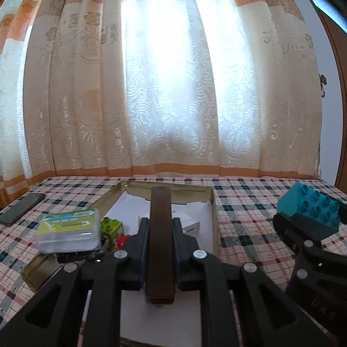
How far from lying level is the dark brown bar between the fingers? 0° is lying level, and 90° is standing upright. 15°.
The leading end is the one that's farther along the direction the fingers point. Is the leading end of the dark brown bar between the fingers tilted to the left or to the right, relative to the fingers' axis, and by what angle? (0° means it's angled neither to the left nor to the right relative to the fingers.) To the right by 1°.
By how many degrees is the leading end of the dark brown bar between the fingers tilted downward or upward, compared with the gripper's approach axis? Upward by 22°.
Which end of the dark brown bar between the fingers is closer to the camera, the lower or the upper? The lower end.
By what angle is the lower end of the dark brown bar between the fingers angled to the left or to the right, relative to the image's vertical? 0°.
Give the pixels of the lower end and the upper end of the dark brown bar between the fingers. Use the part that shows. column 160, row 304 and column 160, row 186
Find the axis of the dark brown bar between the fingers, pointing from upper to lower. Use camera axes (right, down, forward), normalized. (0.06, 0.57, -0.82)
